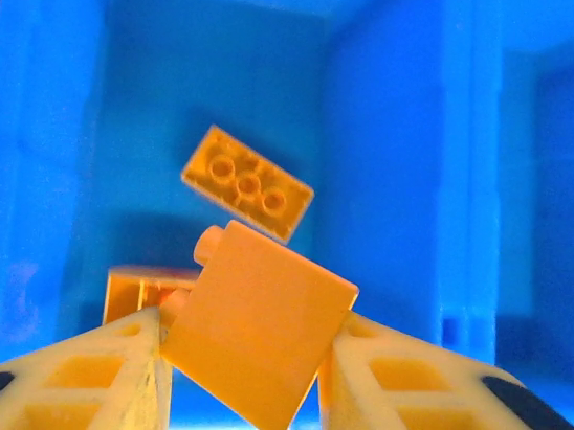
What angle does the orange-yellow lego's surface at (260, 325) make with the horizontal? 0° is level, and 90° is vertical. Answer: 19°
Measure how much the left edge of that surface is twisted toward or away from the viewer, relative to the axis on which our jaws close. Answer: 5° away
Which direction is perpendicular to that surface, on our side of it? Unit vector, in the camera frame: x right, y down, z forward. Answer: [0.02, -0.16, -0.99]
